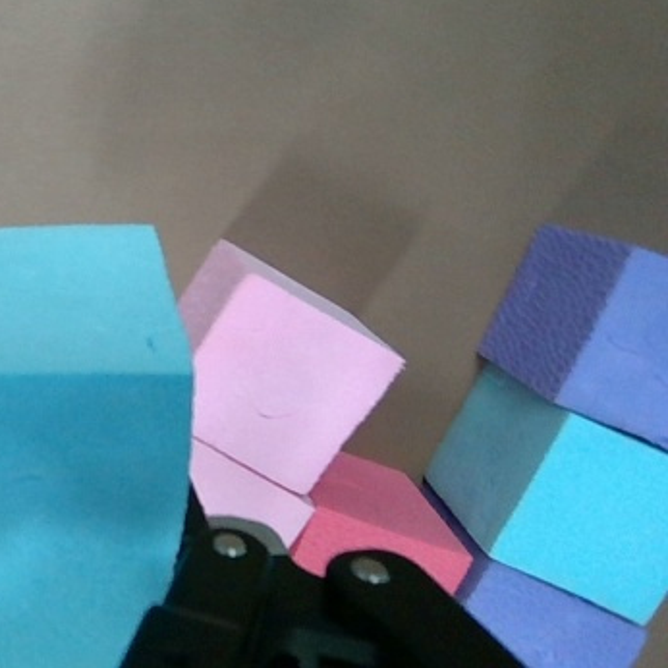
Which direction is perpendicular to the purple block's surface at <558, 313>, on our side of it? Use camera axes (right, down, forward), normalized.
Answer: [-0.88, -0.35, -0.34]
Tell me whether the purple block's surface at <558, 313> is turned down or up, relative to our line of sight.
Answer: up
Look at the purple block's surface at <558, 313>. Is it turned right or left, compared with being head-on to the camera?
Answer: left
